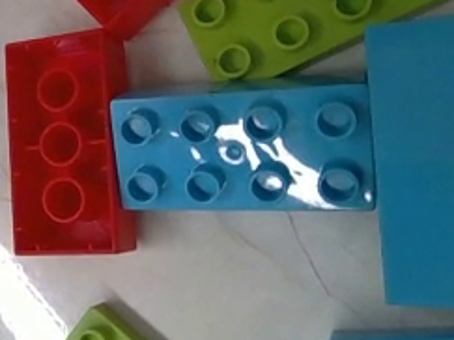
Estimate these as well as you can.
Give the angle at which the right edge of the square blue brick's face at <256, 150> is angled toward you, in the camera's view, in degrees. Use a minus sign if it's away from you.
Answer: 9
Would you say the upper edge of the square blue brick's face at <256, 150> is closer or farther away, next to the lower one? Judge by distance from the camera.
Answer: Closer.
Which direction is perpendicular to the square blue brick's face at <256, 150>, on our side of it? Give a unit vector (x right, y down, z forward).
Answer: (-0.18, 0.19, -0.96)
